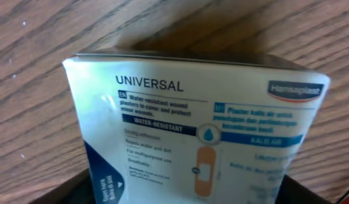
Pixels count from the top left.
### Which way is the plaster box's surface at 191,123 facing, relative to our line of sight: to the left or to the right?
left

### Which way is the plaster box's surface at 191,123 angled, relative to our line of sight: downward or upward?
down

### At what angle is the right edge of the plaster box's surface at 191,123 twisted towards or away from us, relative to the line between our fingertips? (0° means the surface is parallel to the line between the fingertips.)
towards by 12°

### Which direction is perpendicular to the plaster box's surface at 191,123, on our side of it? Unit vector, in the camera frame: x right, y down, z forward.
[-0.24, 0.35, -0.91]

